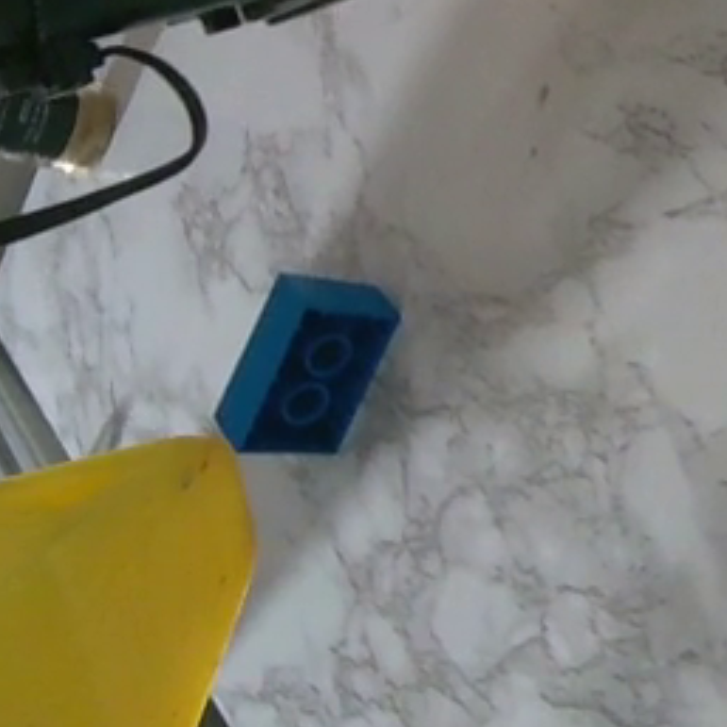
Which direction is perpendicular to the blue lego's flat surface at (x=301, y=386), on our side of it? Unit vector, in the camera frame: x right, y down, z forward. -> x=0.34, y=0.52, z=-0.78
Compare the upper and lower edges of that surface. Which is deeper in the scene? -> The lower edge.
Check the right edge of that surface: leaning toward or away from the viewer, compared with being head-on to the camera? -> Away from the viewer.
